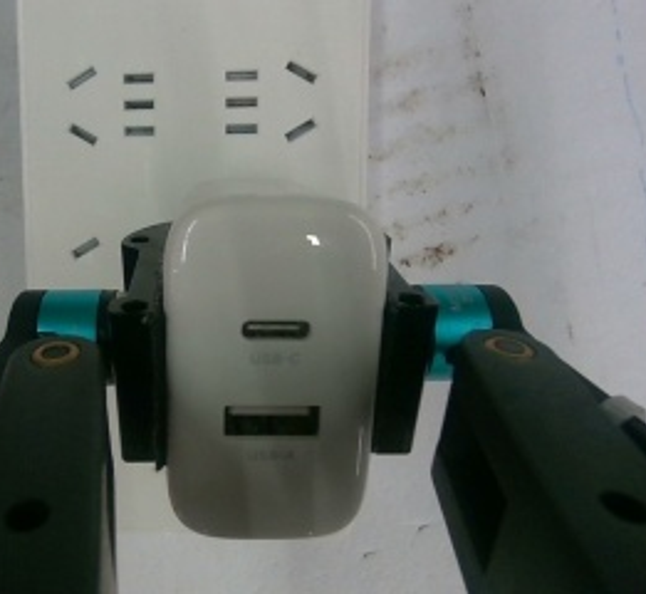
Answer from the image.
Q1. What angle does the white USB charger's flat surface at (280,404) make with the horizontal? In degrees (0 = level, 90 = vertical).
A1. 8 degrees

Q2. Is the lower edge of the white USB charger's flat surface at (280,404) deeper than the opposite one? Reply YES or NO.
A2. YES

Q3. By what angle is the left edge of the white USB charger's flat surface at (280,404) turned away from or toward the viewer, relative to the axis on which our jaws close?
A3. 0 degrees

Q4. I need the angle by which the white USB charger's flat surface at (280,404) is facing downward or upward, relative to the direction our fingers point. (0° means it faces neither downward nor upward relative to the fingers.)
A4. upward by 5 degrees

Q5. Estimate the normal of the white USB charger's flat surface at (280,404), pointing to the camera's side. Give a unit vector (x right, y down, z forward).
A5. [0.21, 0.22, -0.95]

